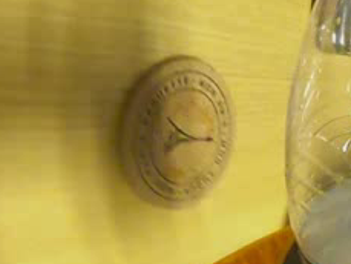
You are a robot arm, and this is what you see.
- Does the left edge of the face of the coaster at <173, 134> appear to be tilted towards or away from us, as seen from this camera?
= Towards
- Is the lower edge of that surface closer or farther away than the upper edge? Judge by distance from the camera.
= Farther away
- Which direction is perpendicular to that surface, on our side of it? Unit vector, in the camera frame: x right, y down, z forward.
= x=0.70, y=0.11, z=-0.70
